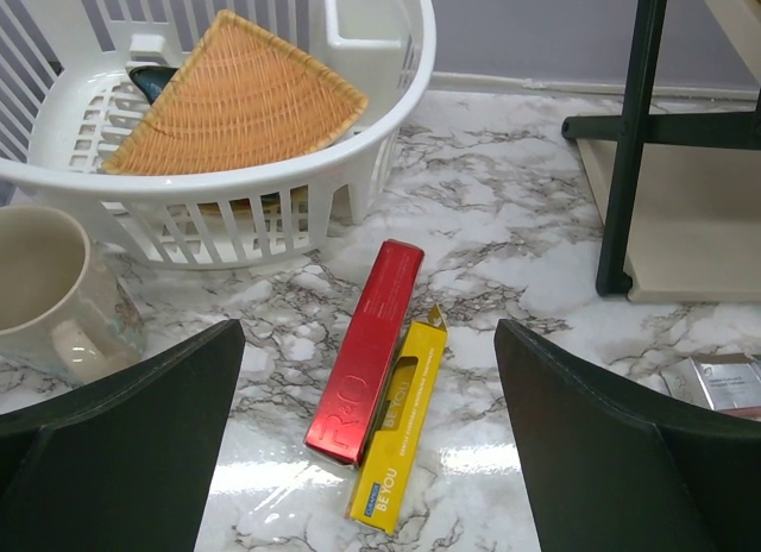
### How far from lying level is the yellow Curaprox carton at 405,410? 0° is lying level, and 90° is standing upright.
1°

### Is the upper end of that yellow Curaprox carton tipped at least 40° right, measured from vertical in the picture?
no

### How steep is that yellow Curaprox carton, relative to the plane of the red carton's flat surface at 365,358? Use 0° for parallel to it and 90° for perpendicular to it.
1°

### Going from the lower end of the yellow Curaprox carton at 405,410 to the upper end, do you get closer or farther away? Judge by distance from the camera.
farther away

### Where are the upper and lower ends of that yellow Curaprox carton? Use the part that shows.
436,306 and 370,526

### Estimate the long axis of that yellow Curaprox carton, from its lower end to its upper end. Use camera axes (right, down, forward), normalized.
(0.31, -0.83, 0.47)

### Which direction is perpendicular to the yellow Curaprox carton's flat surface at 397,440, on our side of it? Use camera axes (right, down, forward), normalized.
(0.08, -0.46, -0.88)

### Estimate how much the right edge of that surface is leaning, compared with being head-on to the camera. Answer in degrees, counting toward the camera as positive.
-7

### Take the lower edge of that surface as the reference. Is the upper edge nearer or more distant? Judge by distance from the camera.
more distant

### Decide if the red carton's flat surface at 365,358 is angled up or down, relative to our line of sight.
up

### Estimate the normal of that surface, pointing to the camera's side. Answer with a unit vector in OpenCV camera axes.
(0.09, -0.45, -0.89)

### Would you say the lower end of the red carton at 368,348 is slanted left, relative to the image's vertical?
yes

